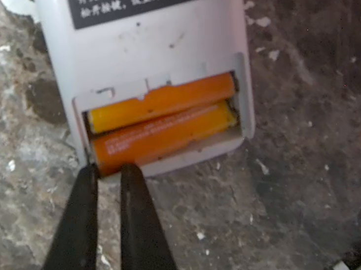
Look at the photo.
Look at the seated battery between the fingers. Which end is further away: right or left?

right

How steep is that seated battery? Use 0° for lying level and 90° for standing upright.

1°

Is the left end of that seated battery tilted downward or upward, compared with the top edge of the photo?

down

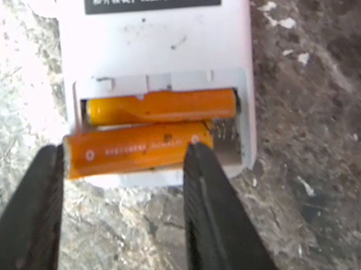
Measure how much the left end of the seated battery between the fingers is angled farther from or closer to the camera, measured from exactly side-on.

5° closer

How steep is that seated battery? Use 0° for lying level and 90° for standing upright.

2°

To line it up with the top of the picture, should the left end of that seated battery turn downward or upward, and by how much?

turn it 4° up

